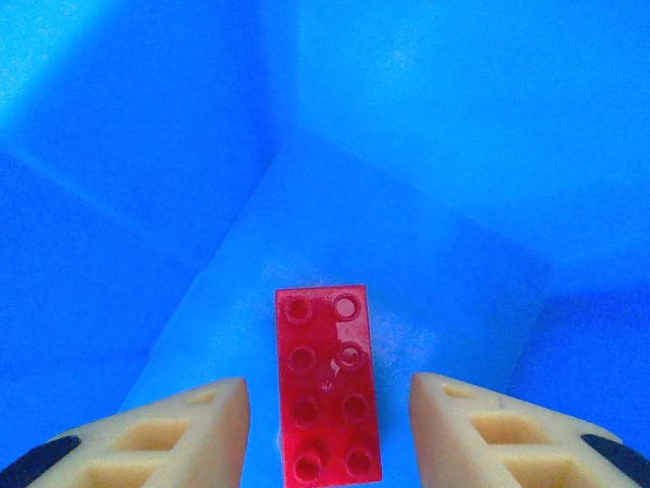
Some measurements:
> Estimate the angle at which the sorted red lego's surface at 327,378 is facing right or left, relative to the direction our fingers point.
5° right
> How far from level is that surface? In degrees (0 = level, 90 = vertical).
1°
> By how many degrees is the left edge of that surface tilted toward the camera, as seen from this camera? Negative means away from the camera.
4
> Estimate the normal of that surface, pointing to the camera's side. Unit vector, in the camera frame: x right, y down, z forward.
[0.06, -0.19, -0.98]
